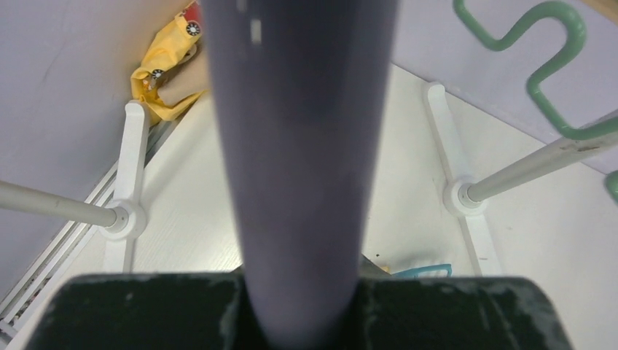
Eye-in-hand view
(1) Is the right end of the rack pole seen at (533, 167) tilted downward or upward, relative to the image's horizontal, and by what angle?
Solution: up by 23 degrees
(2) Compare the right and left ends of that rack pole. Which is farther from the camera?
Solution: left
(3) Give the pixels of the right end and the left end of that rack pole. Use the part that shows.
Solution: (617, 132) and (467, 195)
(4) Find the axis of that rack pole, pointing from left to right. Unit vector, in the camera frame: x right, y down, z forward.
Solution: [-0.08, -0.24, -0.97]
